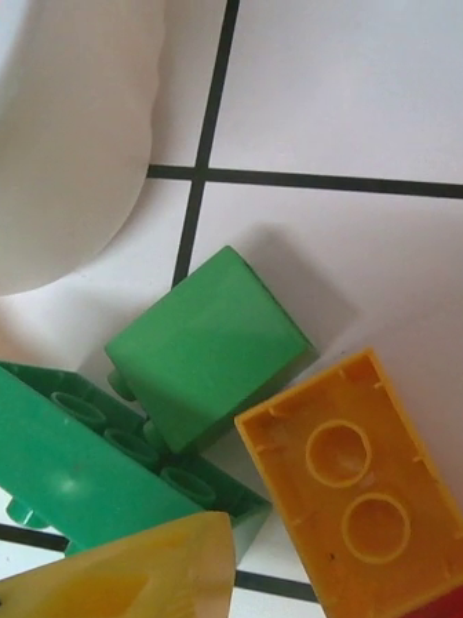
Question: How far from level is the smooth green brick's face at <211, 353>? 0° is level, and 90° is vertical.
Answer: 1 deg.

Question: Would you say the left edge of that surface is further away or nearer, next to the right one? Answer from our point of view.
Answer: Further away.

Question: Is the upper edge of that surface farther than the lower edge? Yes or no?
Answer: Yes.

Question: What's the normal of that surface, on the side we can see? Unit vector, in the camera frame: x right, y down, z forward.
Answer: (-0.32, -0.21, -0.92)

